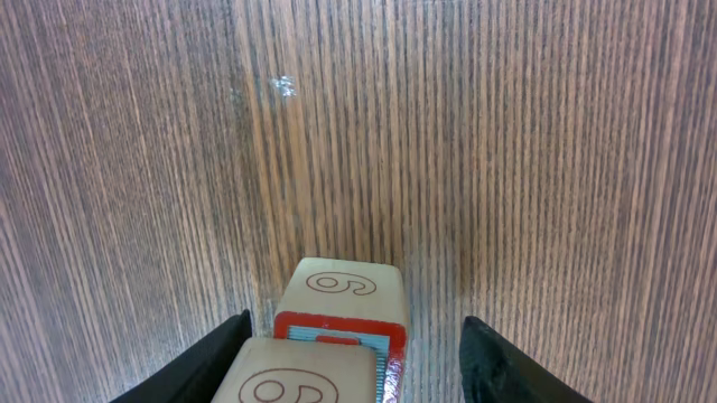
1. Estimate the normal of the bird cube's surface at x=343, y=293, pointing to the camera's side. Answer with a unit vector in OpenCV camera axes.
x=0.08, y=-0.95, z=-0.29
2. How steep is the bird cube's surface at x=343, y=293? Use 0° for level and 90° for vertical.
88 deg
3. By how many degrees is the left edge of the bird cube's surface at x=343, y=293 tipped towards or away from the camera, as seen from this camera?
7 deg towards
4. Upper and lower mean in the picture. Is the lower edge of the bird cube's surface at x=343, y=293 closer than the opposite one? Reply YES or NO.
YES
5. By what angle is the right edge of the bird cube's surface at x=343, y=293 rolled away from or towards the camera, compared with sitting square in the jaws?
4 deg away
